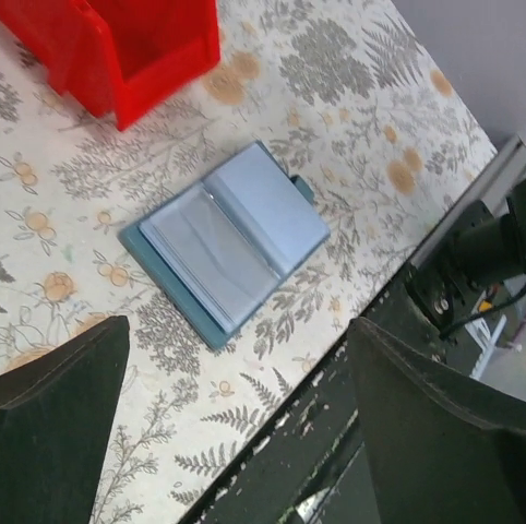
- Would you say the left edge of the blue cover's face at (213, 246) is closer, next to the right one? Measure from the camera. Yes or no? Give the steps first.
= Normal (right, down, forward): [0.52, -0.30, -0.80]
Result: yes
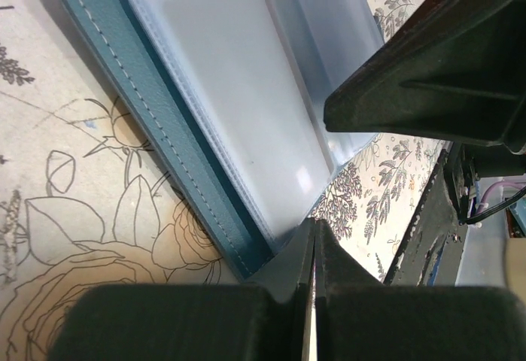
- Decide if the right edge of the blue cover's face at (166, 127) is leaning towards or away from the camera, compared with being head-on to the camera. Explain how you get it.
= Normal (right, down, forward): [0.62, 0.04, -0.79]
Result: away
